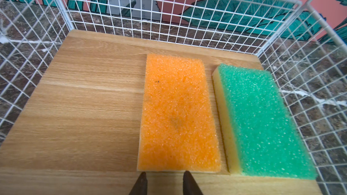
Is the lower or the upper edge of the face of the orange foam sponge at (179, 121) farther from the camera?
Upper.
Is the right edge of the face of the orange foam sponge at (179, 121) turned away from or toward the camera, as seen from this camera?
Away.
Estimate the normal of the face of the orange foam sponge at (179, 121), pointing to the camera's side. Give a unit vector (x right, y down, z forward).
[0.21, -0.54, -0.81]
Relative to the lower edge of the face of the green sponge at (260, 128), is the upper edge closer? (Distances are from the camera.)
No.
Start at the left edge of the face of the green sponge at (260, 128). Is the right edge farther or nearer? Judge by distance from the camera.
Farther.
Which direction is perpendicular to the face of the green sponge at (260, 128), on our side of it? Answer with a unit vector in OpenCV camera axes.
[0.19, -0.54, -0.82]
